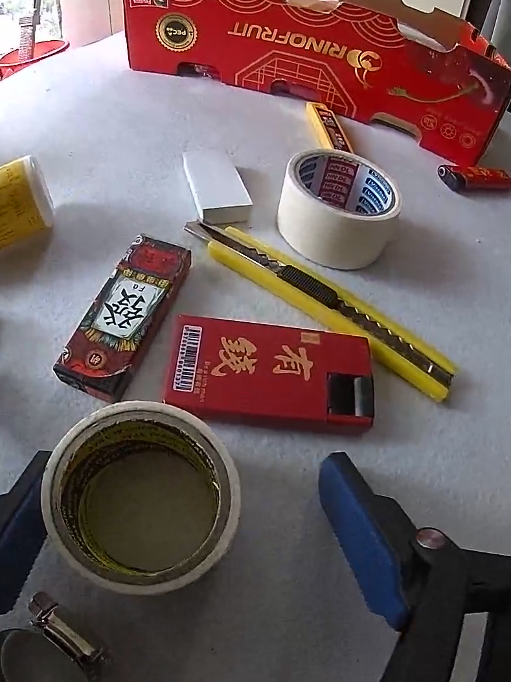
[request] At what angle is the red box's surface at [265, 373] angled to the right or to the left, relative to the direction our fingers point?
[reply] 2° left
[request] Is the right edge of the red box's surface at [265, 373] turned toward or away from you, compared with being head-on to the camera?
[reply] Away
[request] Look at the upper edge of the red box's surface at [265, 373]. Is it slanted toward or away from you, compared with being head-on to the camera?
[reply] Away
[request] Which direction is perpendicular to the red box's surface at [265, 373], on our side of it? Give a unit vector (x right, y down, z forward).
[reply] x=0.12, y=-0.49, z=-0.86
